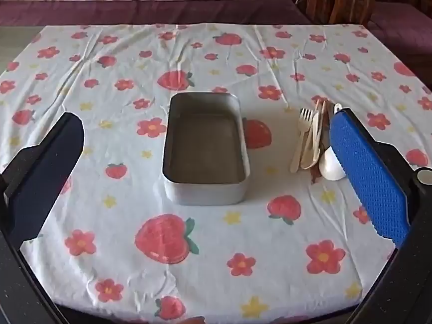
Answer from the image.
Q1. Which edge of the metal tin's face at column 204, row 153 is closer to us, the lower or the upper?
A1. Lower.

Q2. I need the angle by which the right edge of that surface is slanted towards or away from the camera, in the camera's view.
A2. 2 deg away.

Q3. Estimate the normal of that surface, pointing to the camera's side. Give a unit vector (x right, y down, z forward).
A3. [0.05, -0.64, -0.76]

